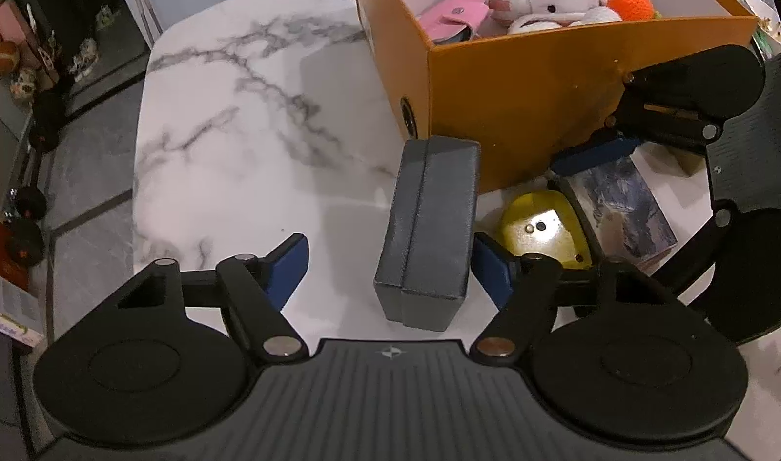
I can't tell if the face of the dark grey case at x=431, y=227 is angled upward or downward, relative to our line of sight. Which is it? Up
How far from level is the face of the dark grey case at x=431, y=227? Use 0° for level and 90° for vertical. 1°
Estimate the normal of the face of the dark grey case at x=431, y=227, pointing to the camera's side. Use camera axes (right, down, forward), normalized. x=-0.08, y=-0.41, z=-0.91
